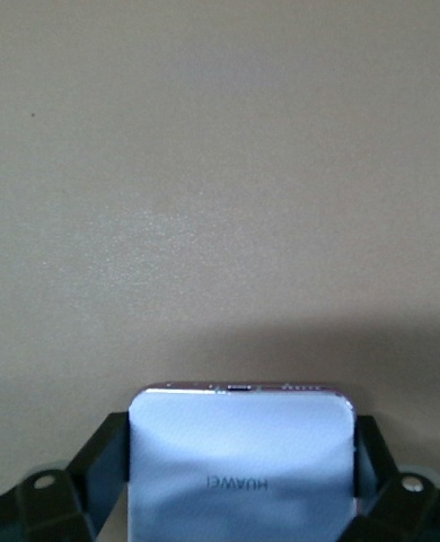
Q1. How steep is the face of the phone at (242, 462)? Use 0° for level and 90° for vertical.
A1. 4 degrees

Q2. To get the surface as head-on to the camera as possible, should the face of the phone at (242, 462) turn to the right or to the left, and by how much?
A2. turn it 5 degrees to the right

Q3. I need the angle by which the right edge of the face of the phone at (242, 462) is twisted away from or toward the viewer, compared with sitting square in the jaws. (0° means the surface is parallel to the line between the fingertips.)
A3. 1 degree toward the viewer

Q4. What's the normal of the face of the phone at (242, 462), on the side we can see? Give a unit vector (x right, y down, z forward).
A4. x=-0.13, y=-0.10, z=-0.99

